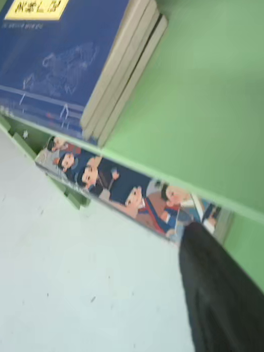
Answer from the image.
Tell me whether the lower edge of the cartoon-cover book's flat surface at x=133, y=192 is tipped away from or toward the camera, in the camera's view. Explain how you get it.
Normal (right, down, forward): [-0.36, -0.46, -0.81]
Result: Toward the camera
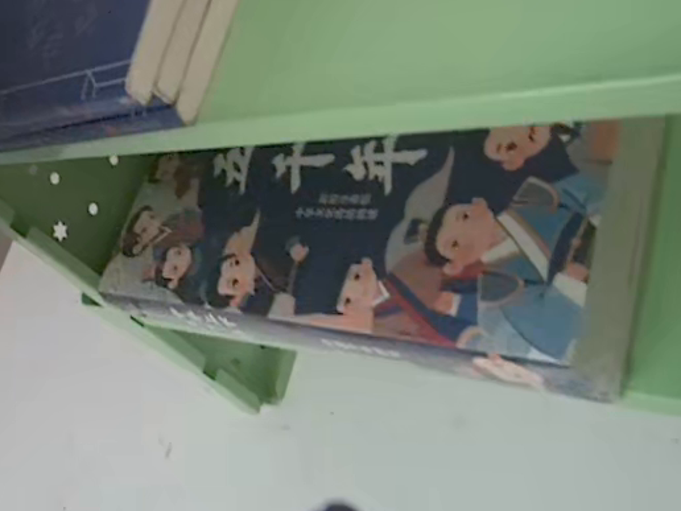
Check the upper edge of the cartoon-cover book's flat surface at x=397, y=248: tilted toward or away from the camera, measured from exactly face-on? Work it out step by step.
Normal (right, down, forward): [-0.55, -0.47, -0.69]
Result: Away from the camera
